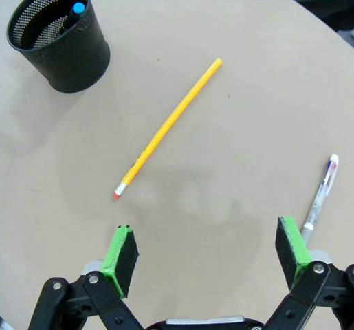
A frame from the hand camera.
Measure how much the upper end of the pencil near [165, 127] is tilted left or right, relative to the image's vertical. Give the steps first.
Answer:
Ends: upper [220, 59]; lower [114, 198]
Result: Right by 37 deg.
